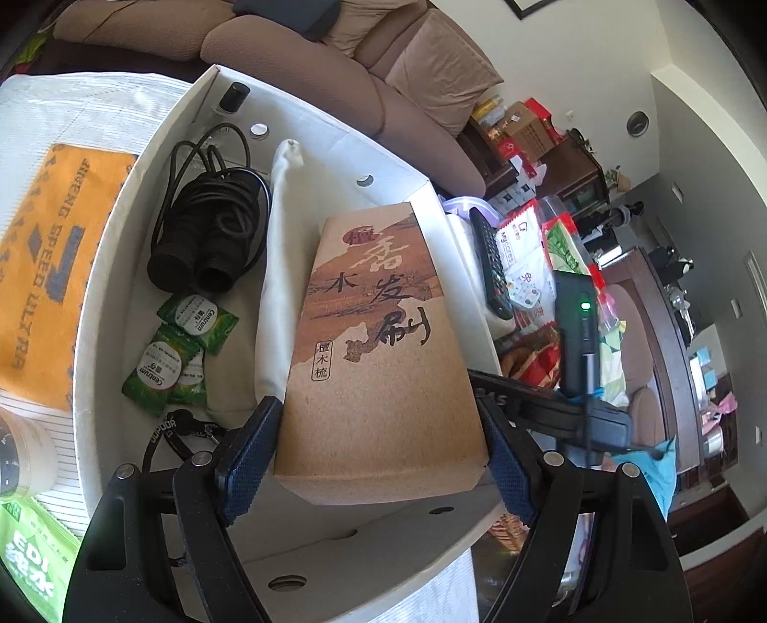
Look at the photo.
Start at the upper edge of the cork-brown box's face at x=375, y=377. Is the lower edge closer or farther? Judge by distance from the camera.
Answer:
Closer
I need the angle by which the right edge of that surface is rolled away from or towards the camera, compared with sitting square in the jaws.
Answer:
Towards by 10°
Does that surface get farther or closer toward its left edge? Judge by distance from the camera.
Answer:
Farther
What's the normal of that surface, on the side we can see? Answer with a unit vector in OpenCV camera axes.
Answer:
x=-0.15, y=-0.74, z=-0.66
